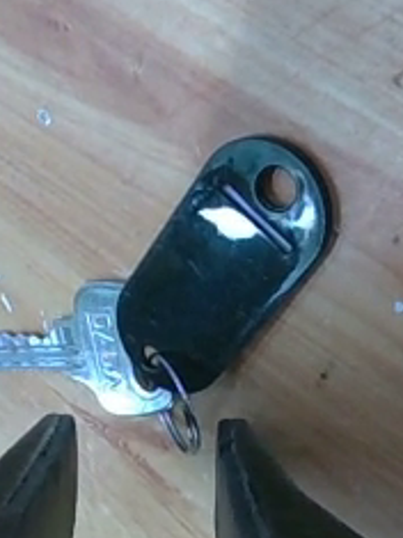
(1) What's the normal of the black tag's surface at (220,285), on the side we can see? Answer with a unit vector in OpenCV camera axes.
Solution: [-0.51, 0.33, -0.79]
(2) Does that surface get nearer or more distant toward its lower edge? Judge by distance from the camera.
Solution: more distant
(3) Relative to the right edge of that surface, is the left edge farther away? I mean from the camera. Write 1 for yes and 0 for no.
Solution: 1
